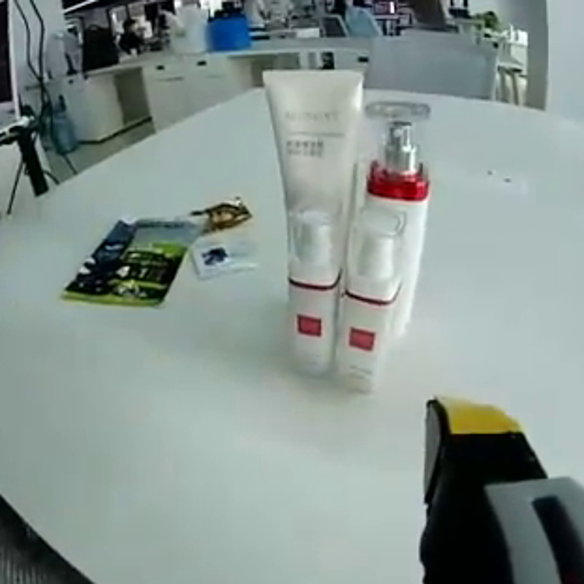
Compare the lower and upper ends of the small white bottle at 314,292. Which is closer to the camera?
Upper.
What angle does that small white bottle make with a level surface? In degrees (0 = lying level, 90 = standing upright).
87 deg.
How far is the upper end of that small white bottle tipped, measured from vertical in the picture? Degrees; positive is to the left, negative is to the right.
-1
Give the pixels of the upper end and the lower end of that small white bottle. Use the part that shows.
314,210 and 310,374
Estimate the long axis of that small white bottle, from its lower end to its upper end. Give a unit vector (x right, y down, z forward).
(-0.02, -0.81, -0.59)
